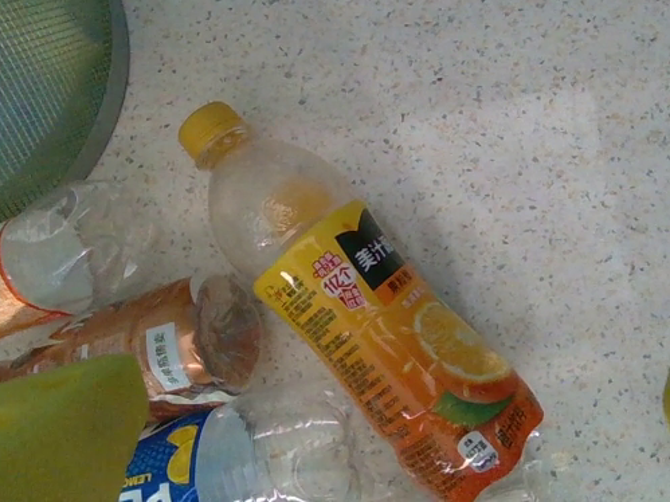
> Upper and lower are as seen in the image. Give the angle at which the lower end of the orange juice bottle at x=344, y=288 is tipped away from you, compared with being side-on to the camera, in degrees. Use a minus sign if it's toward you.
-8
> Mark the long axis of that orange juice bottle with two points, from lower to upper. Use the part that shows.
x=505, y=475 and x=195, y=112
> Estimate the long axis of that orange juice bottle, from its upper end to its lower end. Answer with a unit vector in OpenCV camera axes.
x=0.64, y=0.74, z=-0.18
